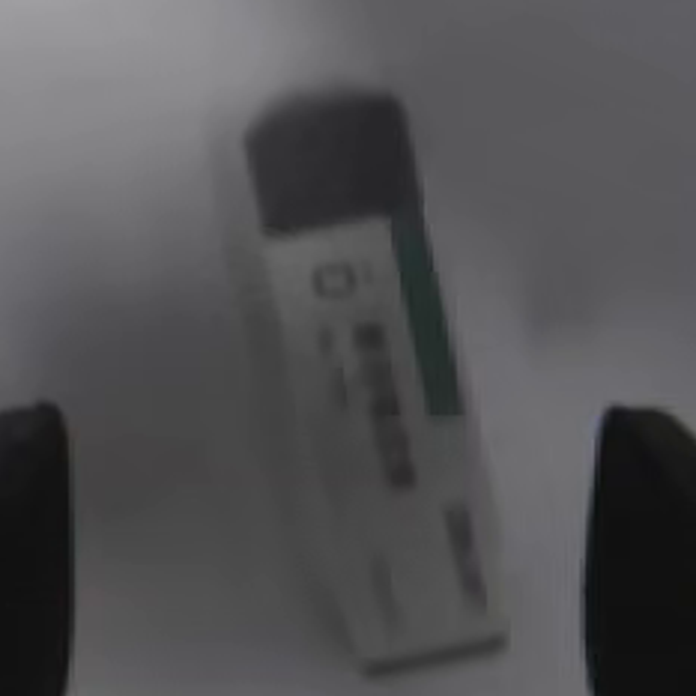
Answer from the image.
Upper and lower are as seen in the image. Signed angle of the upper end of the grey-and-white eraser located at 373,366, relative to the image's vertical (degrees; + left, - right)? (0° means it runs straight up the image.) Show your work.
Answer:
Ends: upper 317,94; lower 433,659
Result: 12
